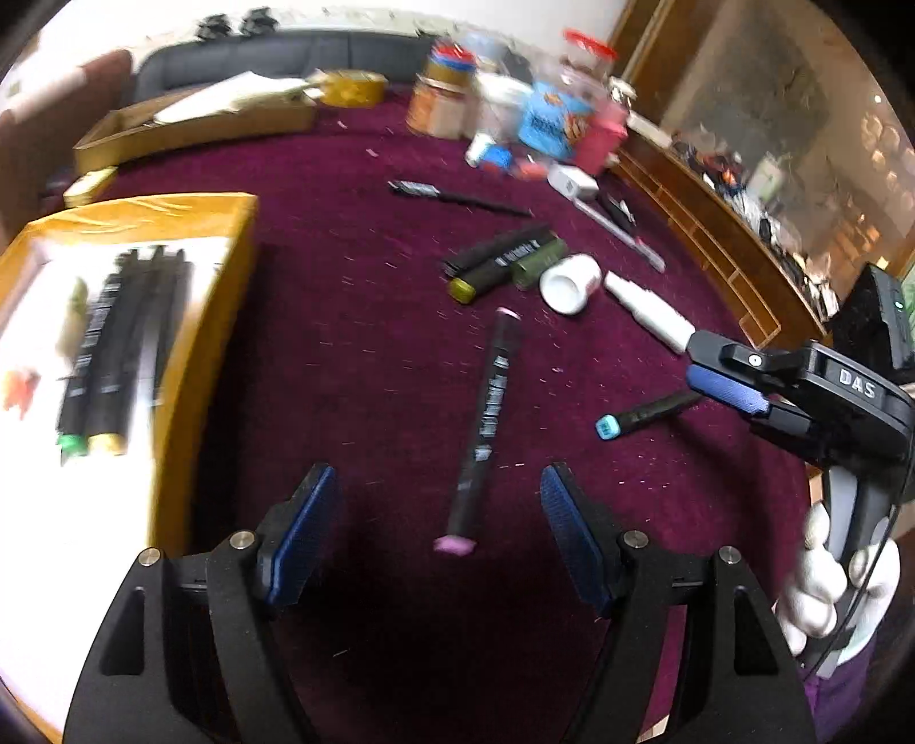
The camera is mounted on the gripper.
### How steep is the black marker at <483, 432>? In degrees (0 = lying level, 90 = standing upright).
1°

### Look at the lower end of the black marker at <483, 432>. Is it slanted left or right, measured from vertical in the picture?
Left

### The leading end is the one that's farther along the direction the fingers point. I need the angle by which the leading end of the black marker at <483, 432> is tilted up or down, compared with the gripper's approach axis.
38° up

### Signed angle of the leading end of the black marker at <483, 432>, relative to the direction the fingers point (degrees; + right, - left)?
19

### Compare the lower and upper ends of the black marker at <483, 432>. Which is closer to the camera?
Lower

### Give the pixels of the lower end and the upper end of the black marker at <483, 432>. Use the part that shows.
<452, 554> and <510, 309>

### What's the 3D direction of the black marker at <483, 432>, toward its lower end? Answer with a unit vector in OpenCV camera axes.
(-0.23, 0.77, -0.60)

